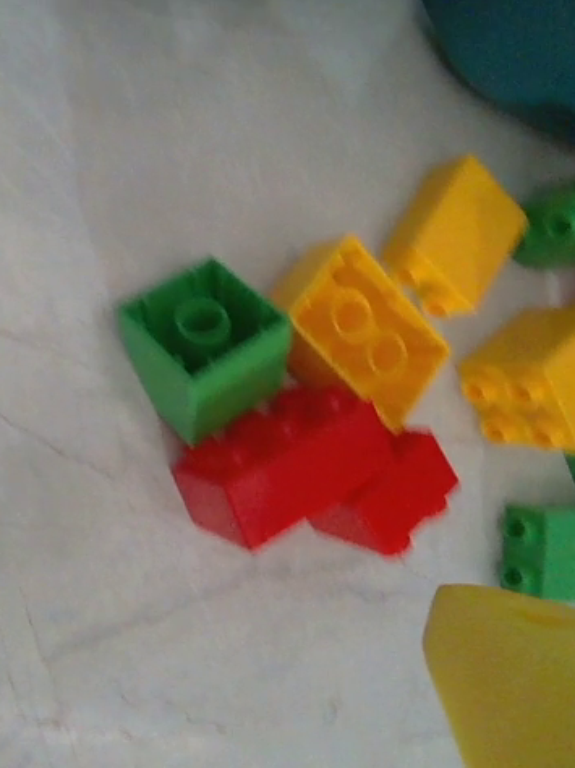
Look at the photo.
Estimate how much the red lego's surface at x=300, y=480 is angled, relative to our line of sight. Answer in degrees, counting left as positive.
-34

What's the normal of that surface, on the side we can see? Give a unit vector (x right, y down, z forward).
[0.54, -0.01, -0.84]

